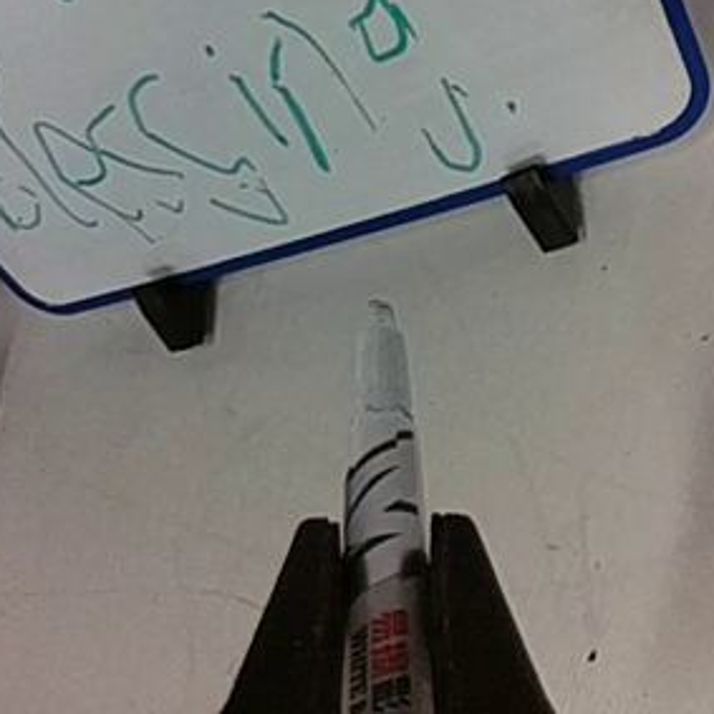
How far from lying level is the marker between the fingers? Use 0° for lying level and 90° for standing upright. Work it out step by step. Ends: lower (389, 713); upper (383, 301)
Axis, upper to lower (right, down, forward): (-0.02, 0.52, -0.85)
Up: (-0.51, -0.26, -0.82)
Result: 35°
